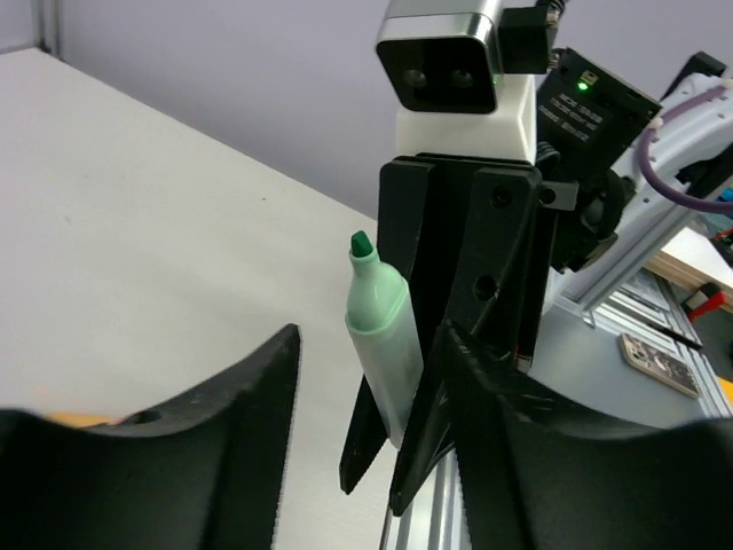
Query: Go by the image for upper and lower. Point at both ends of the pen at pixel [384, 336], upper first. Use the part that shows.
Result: [362, 231] and [406, 448]
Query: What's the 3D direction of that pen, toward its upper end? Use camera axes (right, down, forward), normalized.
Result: [-0.17, -0.79, -0.59]
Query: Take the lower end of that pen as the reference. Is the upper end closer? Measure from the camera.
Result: yes
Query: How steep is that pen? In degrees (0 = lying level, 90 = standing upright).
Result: 57 degrees
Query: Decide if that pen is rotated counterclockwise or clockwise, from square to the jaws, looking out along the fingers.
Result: CCW
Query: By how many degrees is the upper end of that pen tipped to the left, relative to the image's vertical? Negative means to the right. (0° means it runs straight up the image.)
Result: 11
